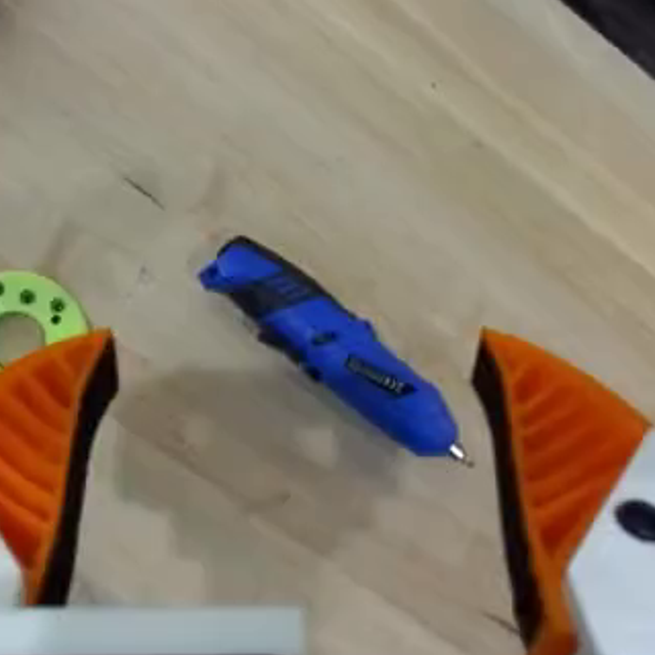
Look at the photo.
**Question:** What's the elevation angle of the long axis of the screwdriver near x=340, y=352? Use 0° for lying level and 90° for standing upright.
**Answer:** 4 deg

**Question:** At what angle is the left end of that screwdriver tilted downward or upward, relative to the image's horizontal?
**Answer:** Upward by 40 deg

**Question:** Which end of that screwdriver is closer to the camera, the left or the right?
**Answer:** The left end

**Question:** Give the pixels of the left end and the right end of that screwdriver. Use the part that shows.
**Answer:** x=217, y=249 and x=469, y=459

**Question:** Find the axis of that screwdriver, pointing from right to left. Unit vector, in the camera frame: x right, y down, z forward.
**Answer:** (-0.76, -0.64, -0.10)

